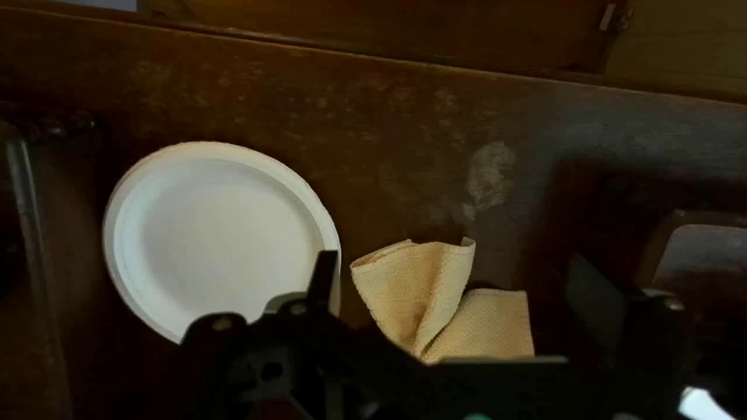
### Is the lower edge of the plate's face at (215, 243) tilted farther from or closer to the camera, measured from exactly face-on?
farther from the camera

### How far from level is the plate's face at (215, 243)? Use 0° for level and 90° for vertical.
1 degree

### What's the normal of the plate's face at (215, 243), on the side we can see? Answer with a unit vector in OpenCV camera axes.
[-0.01, 0.33, -0.94]

